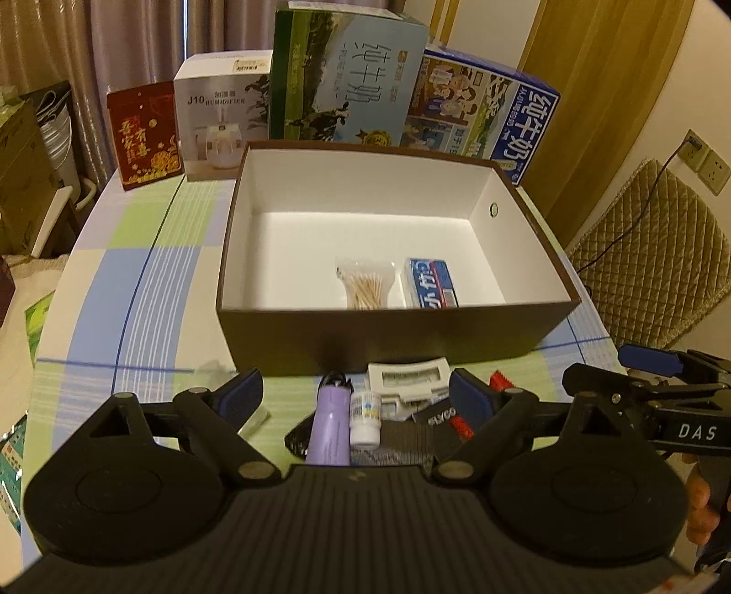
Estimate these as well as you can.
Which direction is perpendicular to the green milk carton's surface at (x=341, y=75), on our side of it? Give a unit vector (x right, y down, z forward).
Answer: [0.20, 0.83, -0.52]
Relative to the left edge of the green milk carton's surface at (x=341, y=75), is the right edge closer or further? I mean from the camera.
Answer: further
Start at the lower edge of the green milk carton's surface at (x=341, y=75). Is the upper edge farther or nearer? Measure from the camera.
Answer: nearer
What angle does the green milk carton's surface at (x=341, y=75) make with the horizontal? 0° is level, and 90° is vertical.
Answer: 90°
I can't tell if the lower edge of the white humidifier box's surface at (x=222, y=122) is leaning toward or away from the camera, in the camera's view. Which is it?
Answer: away
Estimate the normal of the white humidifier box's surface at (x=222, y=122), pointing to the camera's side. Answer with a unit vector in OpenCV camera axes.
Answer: [0.19, 0.82, -0.55]
